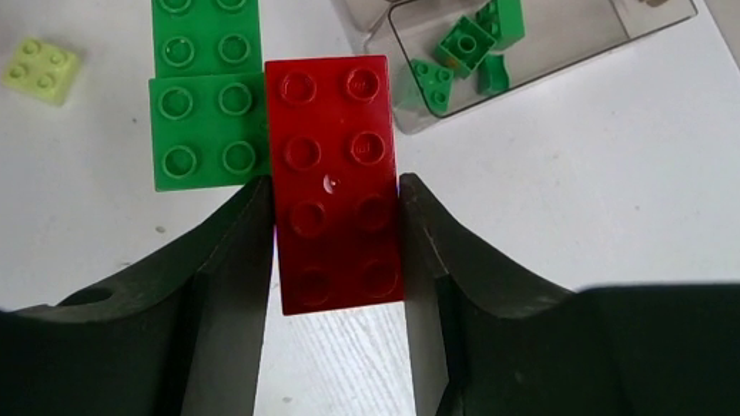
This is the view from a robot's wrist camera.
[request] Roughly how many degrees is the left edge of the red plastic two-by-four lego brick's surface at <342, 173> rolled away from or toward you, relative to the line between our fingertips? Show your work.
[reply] Normal (right, down, forward): [0.15, 0.03, -0.99]
Line between the fingertips: [1.00, -0.01, 0.01]
Result: 8° toward me.
